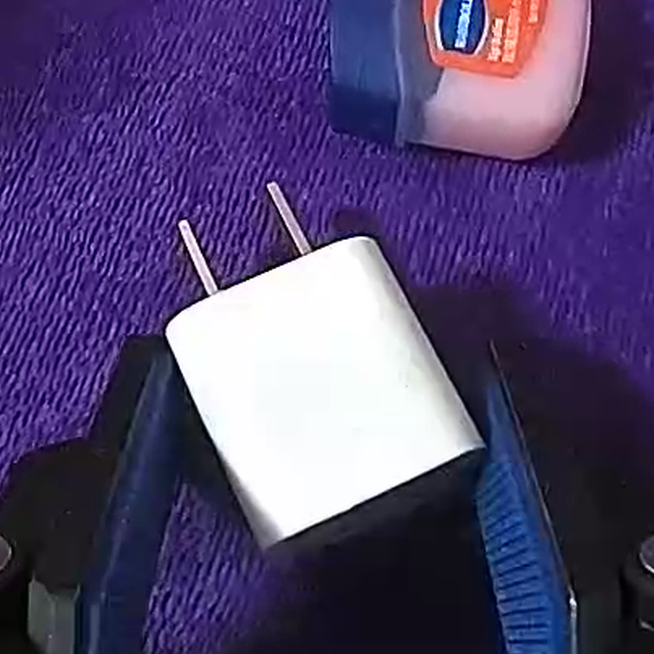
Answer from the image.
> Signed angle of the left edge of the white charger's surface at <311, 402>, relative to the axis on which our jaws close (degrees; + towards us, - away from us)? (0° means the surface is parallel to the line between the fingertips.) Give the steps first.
Normal (right, down, forward): (-0.12, -0.25, -0.96)
Line between the fingertips: (1.00, 0.00, 0.00)
Result: -7
